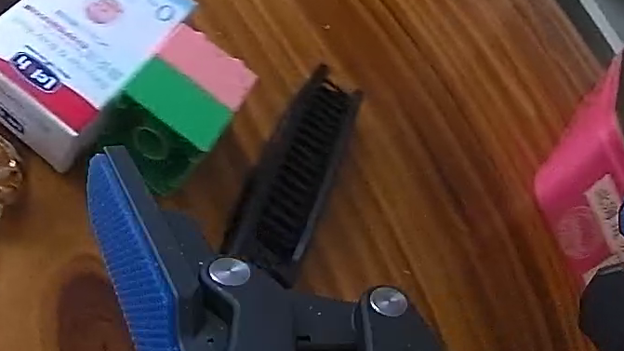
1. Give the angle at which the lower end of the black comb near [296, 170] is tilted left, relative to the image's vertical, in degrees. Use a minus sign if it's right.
25
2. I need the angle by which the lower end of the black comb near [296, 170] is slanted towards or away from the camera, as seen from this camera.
Towards the camera by 43°.
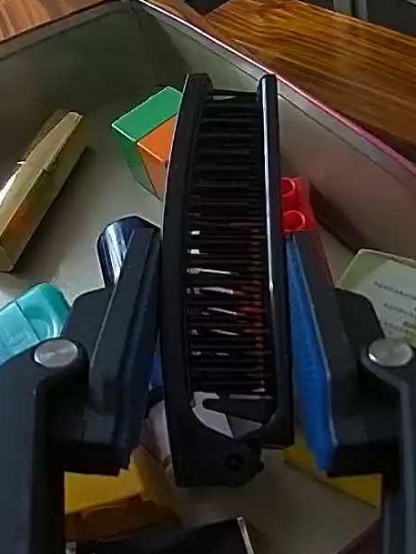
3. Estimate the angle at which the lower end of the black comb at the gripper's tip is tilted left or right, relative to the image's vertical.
Right by 1°.
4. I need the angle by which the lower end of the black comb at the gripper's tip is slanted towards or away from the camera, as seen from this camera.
Towards the camera by 27°.
